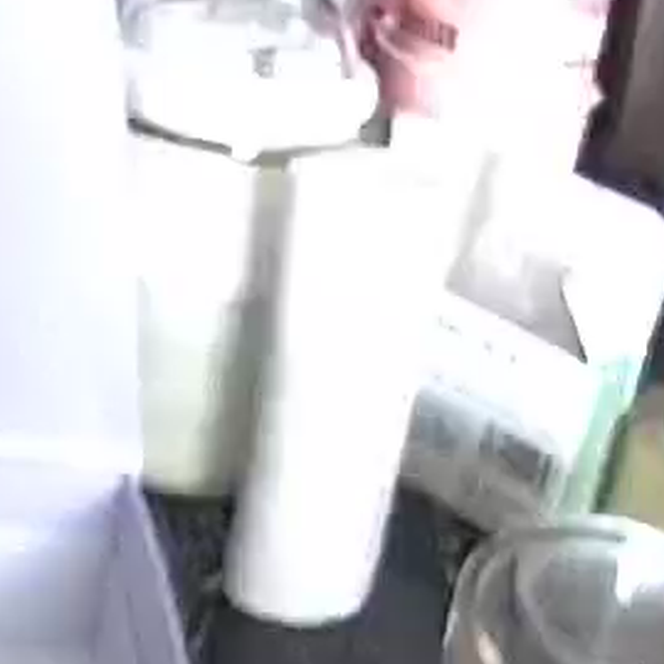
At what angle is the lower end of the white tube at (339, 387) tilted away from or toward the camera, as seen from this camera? away from the camera by 24°
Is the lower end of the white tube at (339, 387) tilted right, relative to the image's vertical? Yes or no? no
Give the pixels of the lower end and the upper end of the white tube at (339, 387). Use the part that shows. (293, 627) and (372, 145)
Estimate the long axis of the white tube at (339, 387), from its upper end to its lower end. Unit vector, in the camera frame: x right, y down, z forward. [-0.16, 0.91, 0.37]
